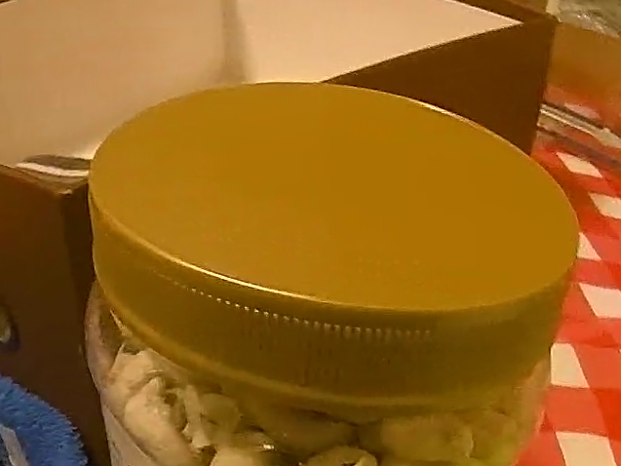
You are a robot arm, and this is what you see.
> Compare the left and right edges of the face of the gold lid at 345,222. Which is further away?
The right edge
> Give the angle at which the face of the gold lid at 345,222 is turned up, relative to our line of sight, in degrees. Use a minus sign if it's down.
59
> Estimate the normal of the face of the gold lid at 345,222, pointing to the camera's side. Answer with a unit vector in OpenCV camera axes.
[0.08, -0.85, -0.53]
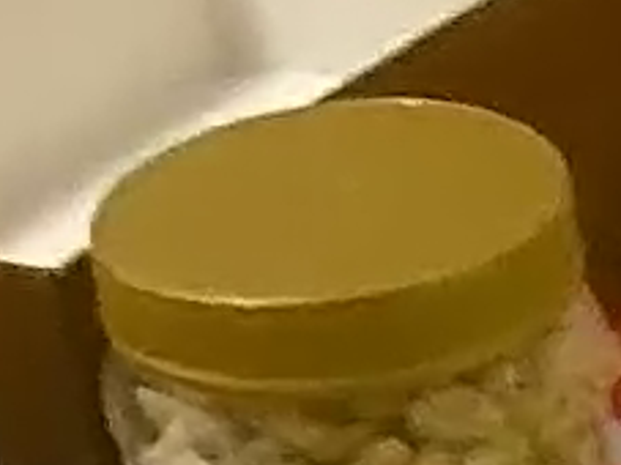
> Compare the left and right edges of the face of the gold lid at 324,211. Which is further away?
The left edge
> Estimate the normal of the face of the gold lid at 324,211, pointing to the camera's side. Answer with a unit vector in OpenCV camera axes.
[-0.15, -0.88, -0.44]
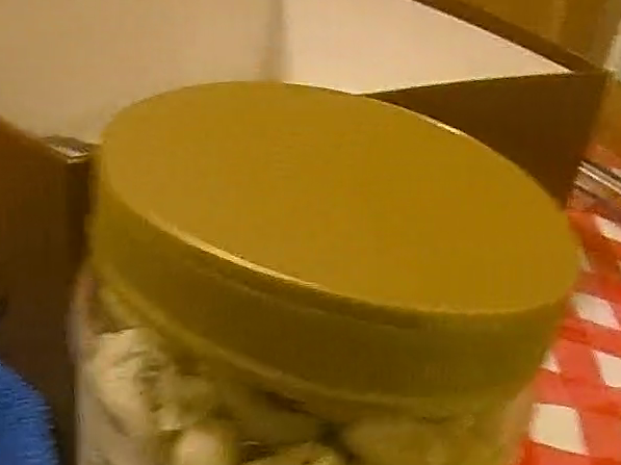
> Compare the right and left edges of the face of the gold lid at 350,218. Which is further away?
The right edge
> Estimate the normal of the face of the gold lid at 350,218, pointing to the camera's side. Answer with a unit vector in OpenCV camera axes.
[0.19, -0.85, -0.49]
